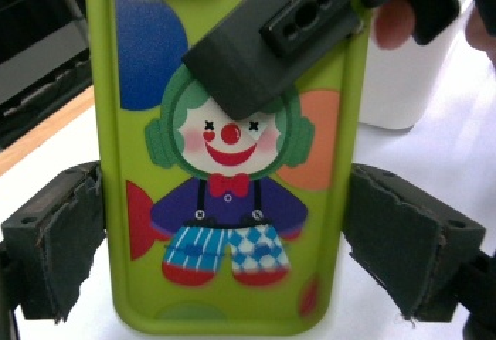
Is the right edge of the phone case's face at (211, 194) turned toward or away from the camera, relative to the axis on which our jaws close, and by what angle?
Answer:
Toward by 3 degrees
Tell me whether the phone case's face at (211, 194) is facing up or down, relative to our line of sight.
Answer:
Down
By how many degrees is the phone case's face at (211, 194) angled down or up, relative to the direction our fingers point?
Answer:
Up by 1 degree
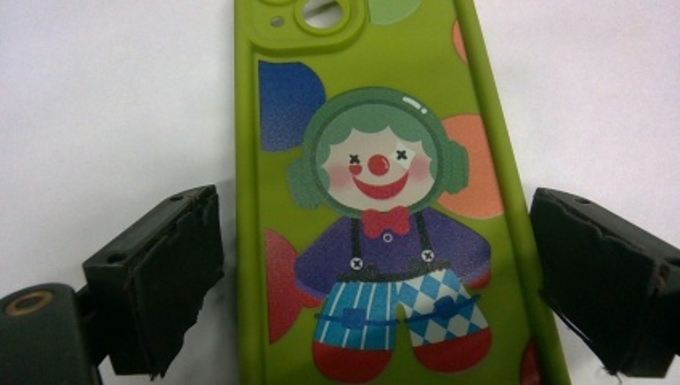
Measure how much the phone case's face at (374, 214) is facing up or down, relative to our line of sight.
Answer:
Up by 12 degrees
